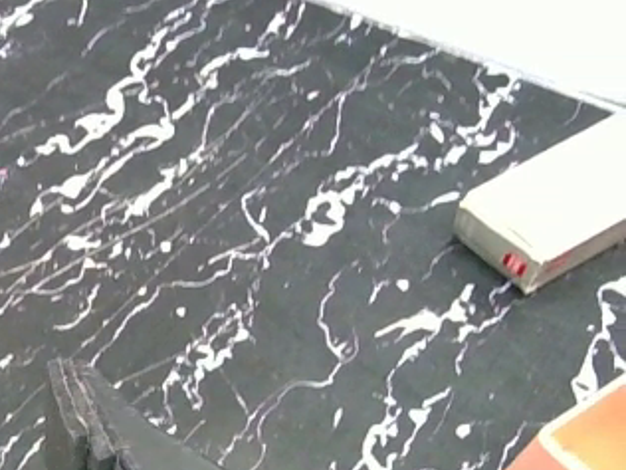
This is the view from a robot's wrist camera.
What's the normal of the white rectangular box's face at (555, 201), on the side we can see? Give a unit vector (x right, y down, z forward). x=0.11, y=-0.63, z=-0.77
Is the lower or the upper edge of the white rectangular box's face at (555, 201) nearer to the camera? the lower edge
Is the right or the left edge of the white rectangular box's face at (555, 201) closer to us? the left edge
